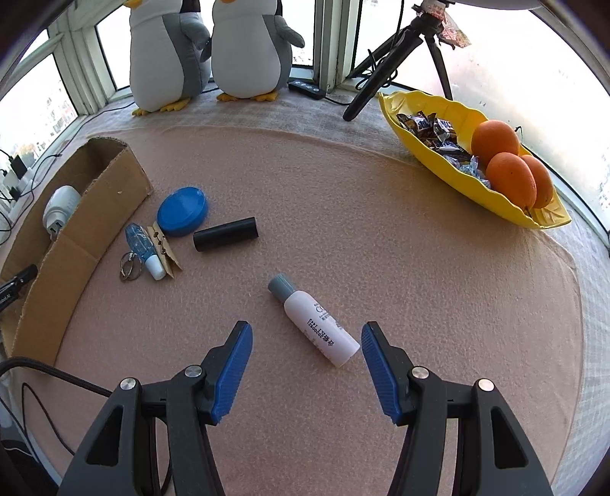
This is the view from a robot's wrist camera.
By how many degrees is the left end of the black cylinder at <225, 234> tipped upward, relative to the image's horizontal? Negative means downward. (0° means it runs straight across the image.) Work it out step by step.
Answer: Ends: left <194, 245>; right <256, 225>
Result: -18
